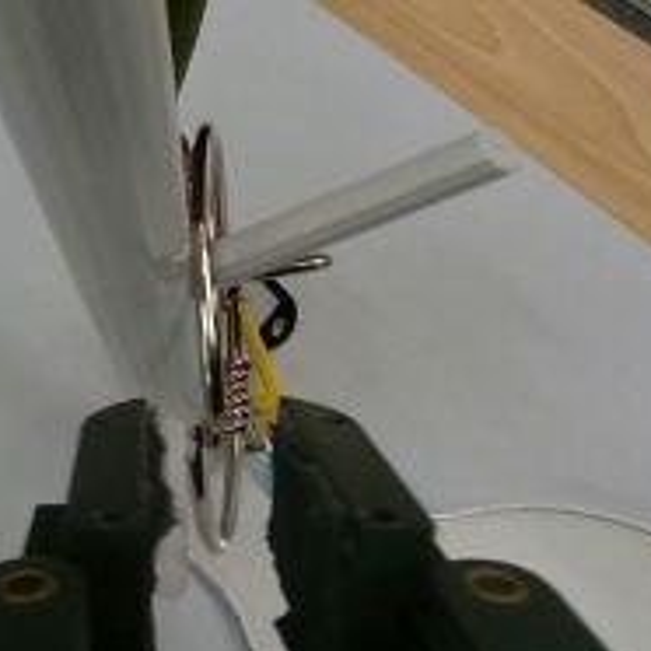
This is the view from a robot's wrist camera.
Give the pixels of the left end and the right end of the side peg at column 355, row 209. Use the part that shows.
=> column 213, row 268 and column 516, row 142
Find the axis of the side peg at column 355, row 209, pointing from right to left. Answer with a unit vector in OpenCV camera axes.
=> [-0.87, 0.28, 0.40]
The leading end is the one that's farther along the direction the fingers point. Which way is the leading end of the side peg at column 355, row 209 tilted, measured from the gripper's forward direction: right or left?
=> Left.
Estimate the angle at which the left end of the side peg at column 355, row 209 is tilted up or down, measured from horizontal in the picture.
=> 22 deg down.
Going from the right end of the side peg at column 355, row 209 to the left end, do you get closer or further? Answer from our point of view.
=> Further.
